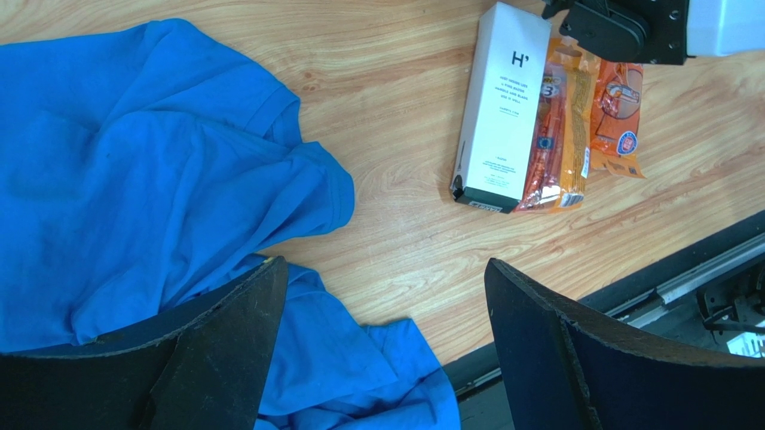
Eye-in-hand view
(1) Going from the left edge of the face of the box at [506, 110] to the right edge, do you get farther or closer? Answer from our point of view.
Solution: farther
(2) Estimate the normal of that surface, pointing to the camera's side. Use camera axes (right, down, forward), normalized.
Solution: (0.26, -0.02, -0.97)
